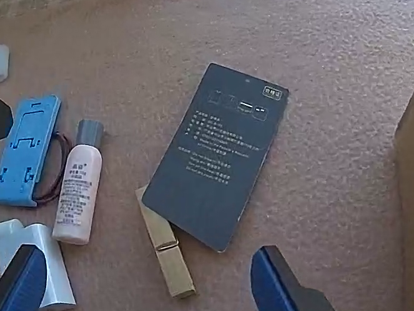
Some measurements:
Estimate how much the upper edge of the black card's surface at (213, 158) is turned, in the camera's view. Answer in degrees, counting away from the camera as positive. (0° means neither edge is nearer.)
25
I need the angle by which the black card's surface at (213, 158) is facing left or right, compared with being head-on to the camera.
left by 3 degrees
